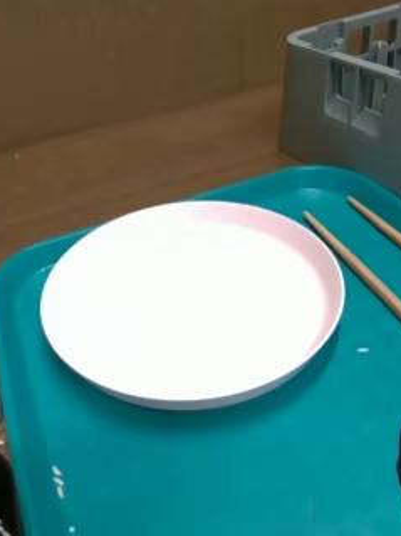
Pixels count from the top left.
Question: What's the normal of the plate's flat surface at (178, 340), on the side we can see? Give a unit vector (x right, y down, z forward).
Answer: x=-0.04, y=-0.76, z=-0.64

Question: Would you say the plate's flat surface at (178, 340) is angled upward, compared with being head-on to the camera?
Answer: yes

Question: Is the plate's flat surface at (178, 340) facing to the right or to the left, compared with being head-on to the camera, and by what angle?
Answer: to the left by 5°

